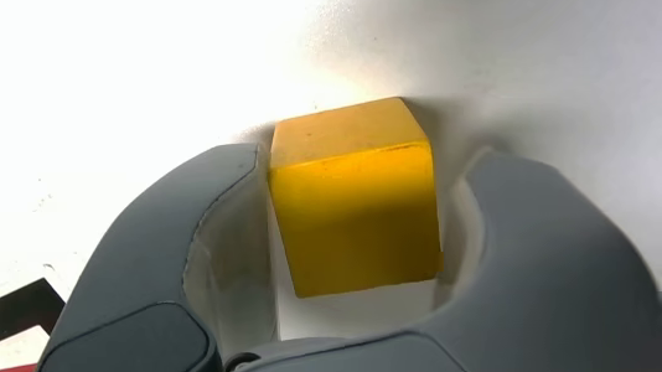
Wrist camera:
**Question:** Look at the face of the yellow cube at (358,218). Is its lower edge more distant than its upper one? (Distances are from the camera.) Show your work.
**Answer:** Normal (right, down, forward): [0.07, 0.35, -0.93]
Result: Yes.

